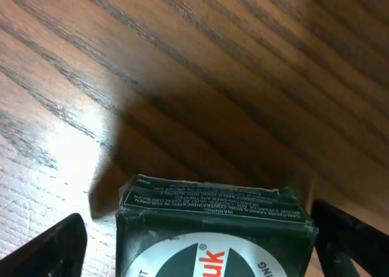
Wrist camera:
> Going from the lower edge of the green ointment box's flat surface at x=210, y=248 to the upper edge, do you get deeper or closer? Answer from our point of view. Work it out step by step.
Normal (right, down, forward): (0.00, 0.24, -0.97)
Result: closer
